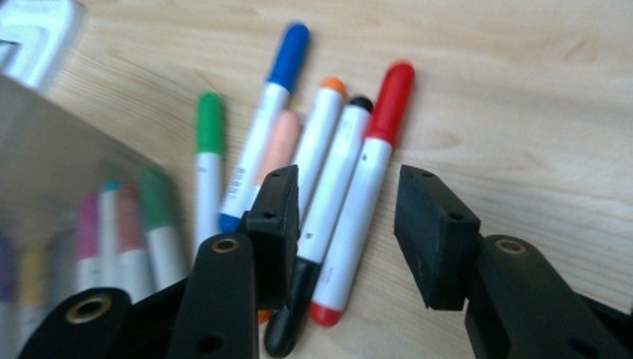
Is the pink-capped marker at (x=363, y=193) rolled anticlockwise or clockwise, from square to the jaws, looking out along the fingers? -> Clockwise.
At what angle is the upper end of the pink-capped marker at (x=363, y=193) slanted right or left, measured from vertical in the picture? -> Right by 17 deg.
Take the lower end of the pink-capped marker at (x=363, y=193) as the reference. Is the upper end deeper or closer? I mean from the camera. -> Deeper.
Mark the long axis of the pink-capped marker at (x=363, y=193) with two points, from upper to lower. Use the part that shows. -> (x=404, y=61) and (x=322, y=325)
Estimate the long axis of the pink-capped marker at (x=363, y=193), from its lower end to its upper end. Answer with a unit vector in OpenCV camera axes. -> x=0.32, y=-0.94, z=0.14
